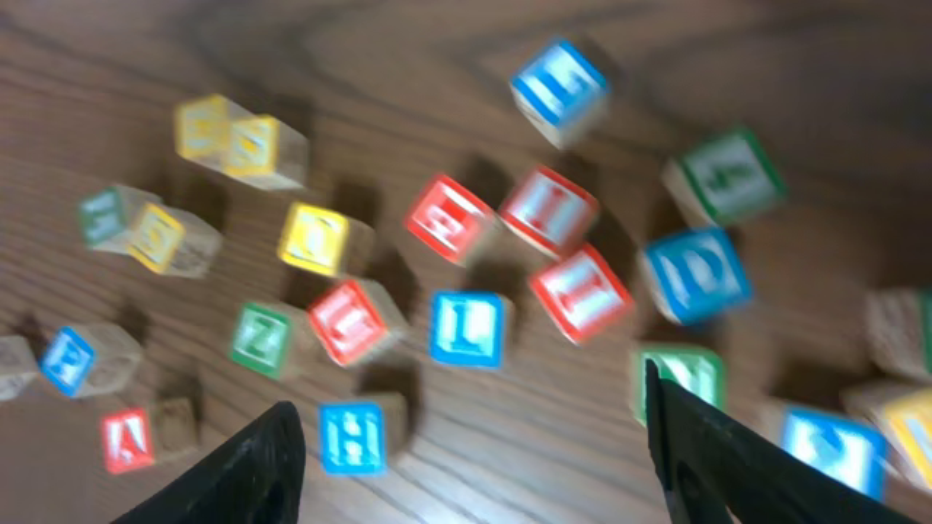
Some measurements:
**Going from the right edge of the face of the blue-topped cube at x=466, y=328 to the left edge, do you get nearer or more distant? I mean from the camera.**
more distant

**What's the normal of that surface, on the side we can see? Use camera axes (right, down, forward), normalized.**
(-0.26, -0.11, -0.96)

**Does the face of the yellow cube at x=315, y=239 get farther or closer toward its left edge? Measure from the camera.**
farther

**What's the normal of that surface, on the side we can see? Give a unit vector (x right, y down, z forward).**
(-0.24, -0.11, -0.96)

